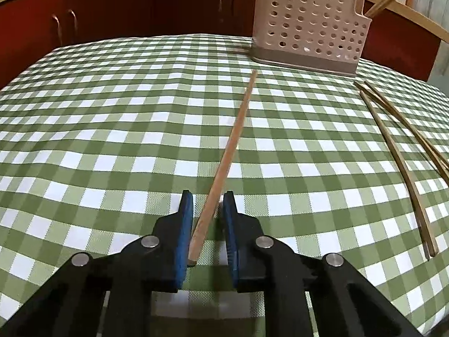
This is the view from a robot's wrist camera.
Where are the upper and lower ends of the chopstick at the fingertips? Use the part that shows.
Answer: x=256, y=70 and x=188, y=265
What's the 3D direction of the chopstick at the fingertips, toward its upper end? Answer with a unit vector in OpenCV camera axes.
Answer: (0.24, -0.69, 0.68)
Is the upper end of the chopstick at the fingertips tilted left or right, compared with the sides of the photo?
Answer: right
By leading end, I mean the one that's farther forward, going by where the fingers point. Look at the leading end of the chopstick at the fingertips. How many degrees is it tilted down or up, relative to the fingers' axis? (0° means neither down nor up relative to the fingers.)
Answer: 25° up
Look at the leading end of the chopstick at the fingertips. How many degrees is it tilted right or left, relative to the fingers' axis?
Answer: 19° right
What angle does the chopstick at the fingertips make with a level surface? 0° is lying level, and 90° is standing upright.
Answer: 0°
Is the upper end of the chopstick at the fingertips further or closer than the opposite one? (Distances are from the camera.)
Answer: further
